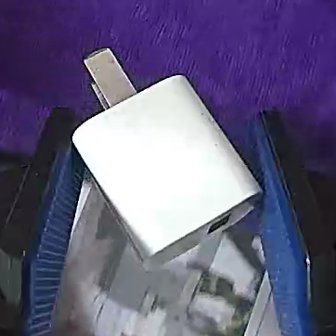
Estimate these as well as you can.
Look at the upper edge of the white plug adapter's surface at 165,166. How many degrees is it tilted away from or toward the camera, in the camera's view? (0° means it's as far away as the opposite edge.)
10° away from the camera
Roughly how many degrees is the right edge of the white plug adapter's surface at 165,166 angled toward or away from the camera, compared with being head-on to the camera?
7° toward the camera
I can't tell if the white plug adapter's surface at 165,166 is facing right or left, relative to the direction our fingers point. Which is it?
left
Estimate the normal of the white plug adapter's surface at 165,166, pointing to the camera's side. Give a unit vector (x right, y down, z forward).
x=-0.11, y=-0.17, z=-0.98
